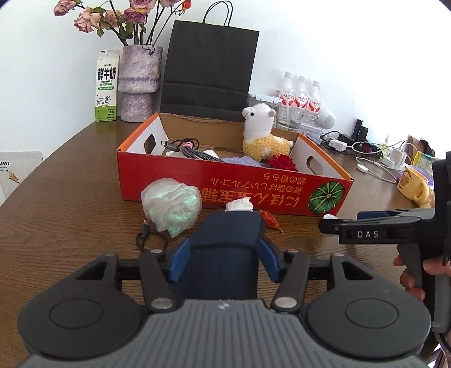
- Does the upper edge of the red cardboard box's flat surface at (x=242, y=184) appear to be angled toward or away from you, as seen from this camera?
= toward
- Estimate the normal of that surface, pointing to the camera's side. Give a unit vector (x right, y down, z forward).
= x=0.07, y=0.55, z=-0.83
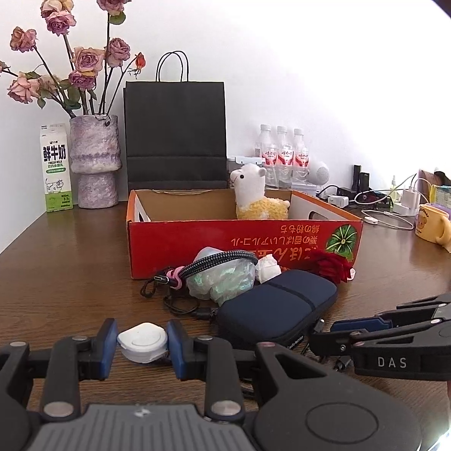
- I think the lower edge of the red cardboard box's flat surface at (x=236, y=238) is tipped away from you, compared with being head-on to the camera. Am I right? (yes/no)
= yes
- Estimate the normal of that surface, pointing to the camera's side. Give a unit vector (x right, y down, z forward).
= x=0.26, y=0.30, z=-0.92
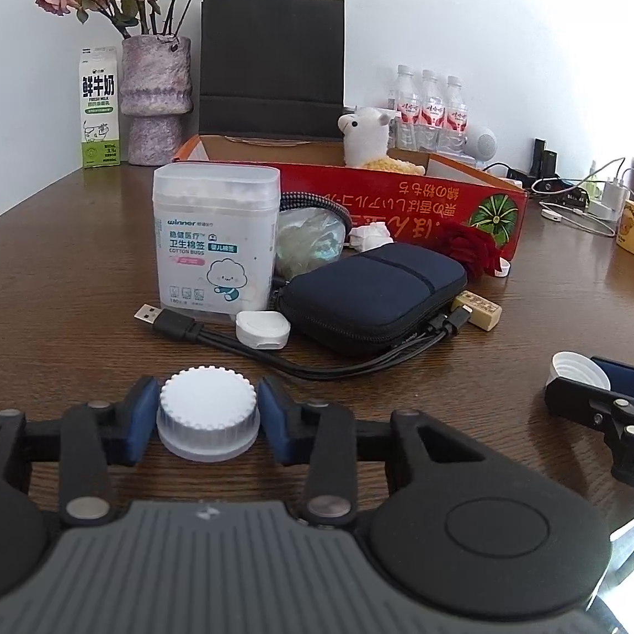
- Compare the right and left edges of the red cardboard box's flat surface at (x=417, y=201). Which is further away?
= right
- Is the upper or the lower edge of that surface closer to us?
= upper
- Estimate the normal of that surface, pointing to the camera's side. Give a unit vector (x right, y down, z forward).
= x=0.17, y=0.55, z=-0.82
